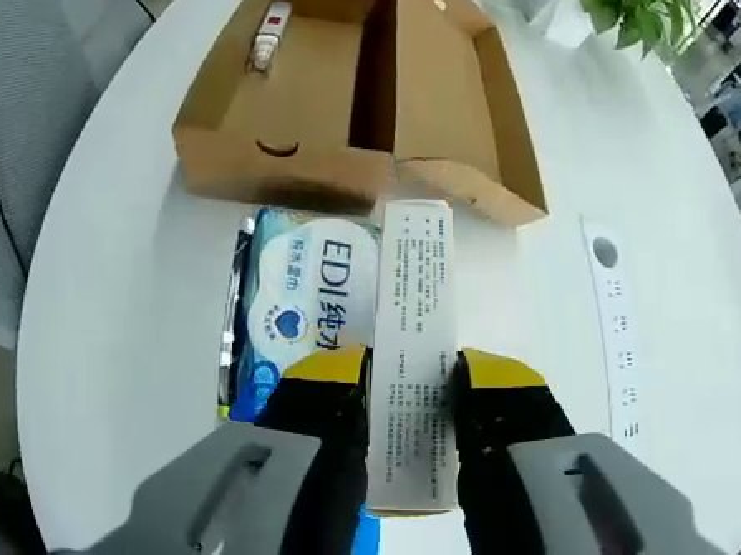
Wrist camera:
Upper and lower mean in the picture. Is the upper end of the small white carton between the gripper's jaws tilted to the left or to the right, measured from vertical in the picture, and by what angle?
1 degree right
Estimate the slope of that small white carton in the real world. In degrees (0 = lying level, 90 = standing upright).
6 degrees
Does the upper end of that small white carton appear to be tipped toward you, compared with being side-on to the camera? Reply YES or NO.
NO
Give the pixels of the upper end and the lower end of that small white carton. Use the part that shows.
<415, 199> and <413, 517>
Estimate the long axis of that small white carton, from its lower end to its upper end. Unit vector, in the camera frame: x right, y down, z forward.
(0.07, -0.92, 0.39)
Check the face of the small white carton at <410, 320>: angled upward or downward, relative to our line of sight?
up
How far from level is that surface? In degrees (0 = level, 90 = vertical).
16 degrees
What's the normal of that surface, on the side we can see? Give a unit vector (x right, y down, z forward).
(-0.04, -0.43, -0.90)
